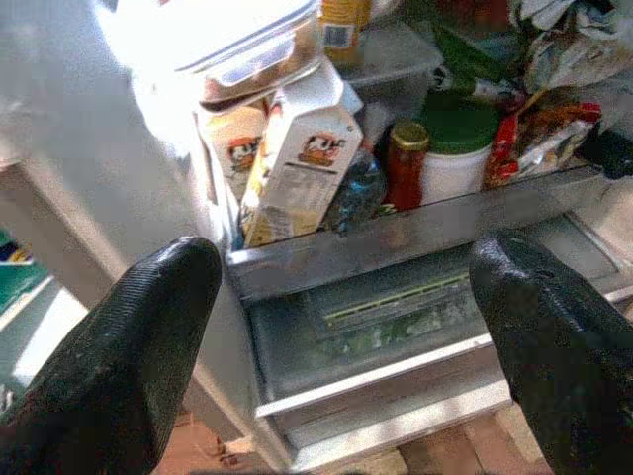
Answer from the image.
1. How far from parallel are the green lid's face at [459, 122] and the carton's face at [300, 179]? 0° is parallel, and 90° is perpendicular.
63°
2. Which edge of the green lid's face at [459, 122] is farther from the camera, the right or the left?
right
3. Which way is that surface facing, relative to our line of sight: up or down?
up
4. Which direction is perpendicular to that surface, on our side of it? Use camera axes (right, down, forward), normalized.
(0.07, -0.28, -0.96)
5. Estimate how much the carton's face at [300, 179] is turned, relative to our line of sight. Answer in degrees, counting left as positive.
-10
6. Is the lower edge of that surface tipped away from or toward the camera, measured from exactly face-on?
away
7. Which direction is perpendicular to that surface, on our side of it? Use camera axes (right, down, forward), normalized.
(0.17, 0.72, -0.67)
